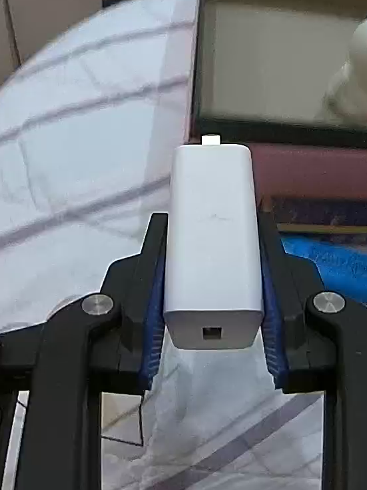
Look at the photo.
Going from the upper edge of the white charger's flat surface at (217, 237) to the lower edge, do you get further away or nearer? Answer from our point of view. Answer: nearer
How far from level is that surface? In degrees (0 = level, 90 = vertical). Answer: 6°
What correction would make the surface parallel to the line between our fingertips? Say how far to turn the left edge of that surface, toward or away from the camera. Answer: turn it toward the camera by 2°
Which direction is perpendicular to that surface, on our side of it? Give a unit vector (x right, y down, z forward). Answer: x=-0.06, y=-0.47, z=-0.88
